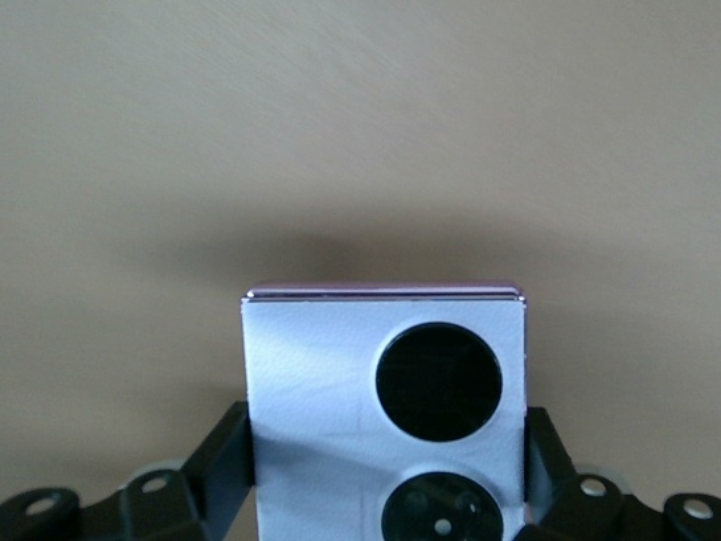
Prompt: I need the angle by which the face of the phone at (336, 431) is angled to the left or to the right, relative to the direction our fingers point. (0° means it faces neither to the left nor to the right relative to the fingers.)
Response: 5 degrees left

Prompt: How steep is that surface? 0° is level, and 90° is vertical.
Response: 12 degrees

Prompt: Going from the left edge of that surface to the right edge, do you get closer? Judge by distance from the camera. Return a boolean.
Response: True

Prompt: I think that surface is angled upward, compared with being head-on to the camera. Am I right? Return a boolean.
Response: False

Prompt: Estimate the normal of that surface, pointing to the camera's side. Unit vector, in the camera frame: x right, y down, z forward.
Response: (-0.20, 0.14, -0.97)

